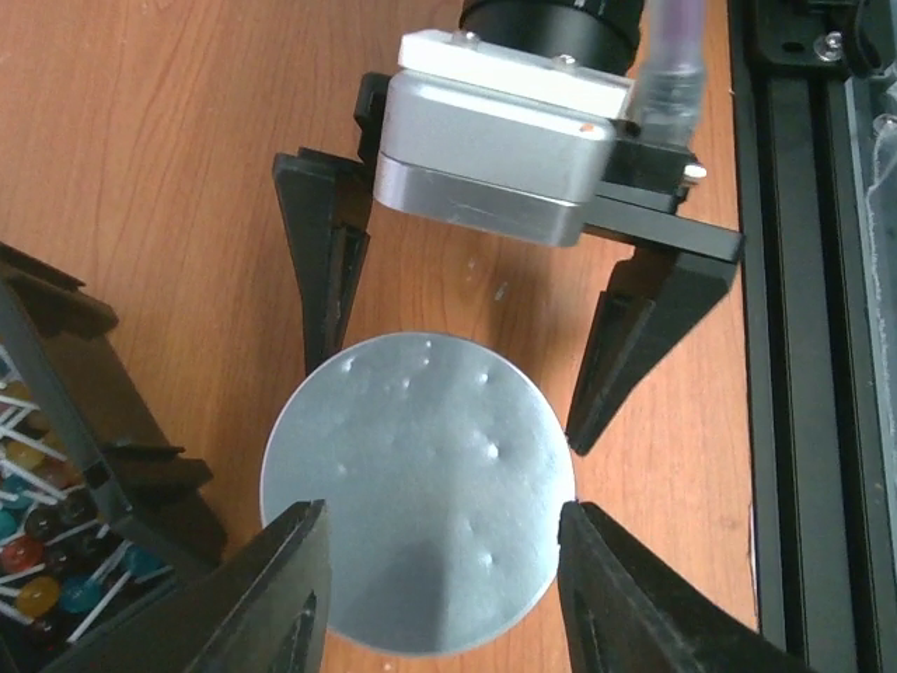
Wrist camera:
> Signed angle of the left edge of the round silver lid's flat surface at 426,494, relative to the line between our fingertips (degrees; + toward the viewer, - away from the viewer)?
-2
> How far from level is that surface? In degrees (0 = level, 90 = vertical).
2°
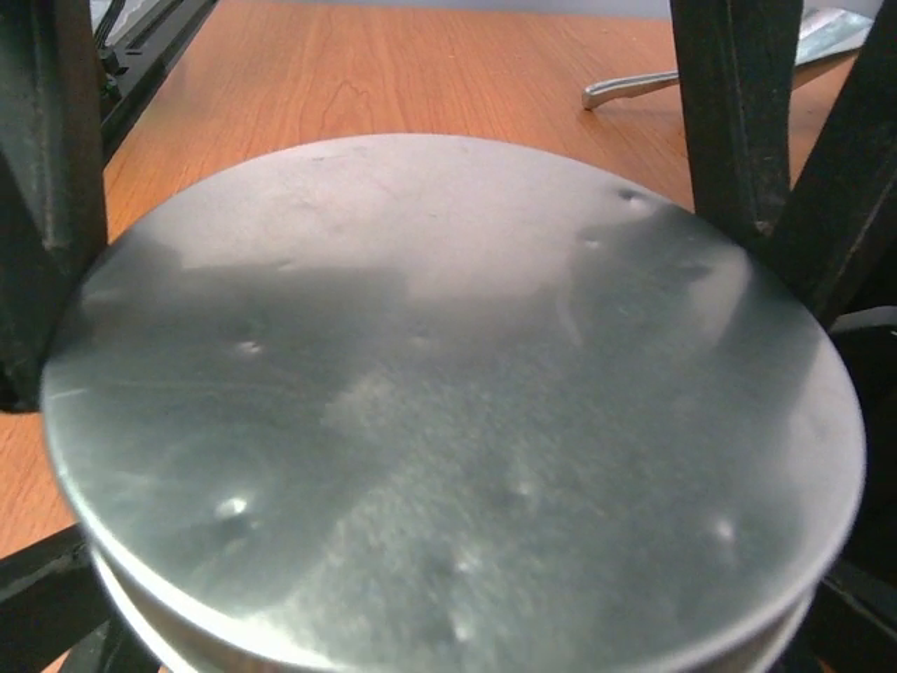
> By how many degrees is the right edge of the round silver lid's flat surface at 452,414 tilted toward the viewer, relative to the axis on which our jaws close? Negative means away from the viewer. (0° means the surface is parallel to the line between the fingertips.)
-4
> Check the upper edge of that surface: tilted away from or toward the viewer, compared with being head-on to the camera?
away
